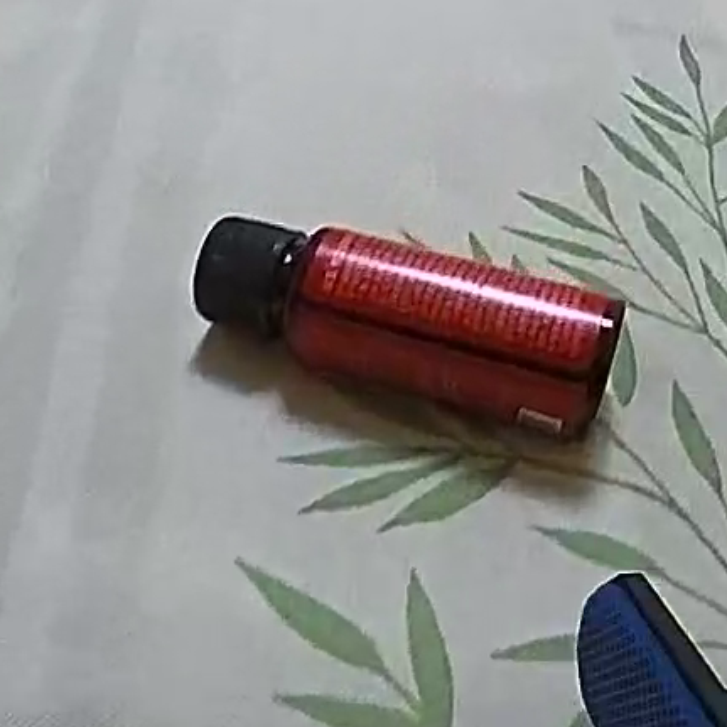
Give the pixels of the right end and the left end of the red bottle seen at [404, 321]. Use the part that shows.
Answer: [608, 381] and [198, 262]
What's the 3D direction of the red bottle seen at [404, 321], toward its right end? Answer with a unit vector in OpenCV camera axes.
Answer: [0.92, 0.28, -0.25]
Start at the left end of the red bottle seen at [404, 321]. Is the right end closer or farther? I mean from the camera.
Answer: closer
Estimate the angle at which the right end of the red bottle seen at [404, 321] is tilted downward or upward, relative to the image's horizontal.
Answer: downward by 16 degrees
